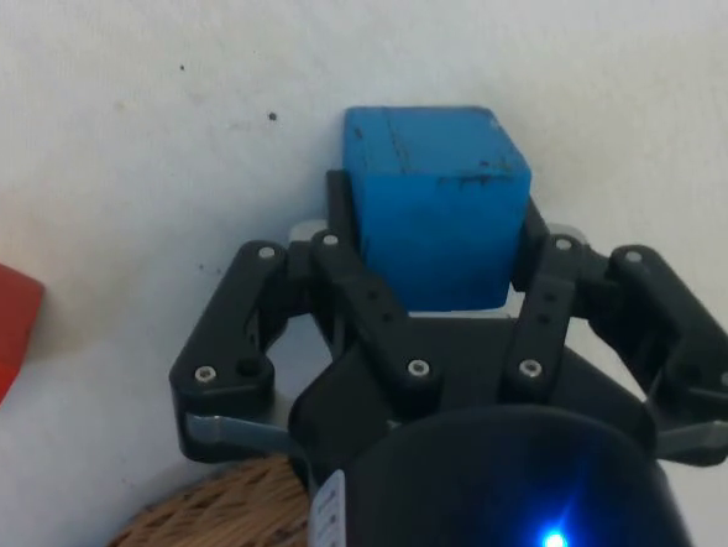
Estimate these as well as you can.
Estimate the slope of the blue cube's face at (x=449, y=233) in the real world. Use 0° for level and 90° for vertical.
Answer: 11°
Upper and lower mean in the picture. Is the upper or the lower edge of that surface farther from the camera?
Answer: lower
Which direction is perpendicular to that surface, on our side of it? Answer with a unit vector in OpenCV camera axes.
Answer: [0.06, 0.41, -0.91]
